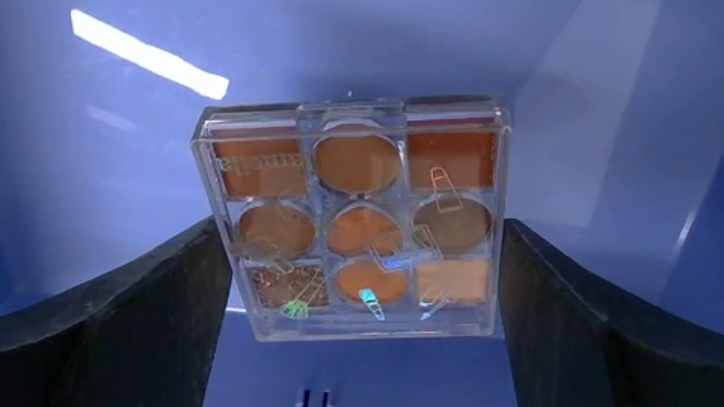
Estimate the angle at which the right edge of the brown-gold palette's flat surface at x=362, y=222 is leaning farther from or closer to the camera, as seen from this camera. closer by 3°
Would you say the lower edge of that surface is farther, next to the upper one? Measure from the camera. yes
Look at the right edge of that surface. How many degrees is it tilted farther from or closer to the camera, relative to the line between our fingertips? 0°
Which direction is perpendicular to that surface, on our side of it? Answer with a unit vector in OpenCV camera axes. (-0.05, 0.63, -0.78)
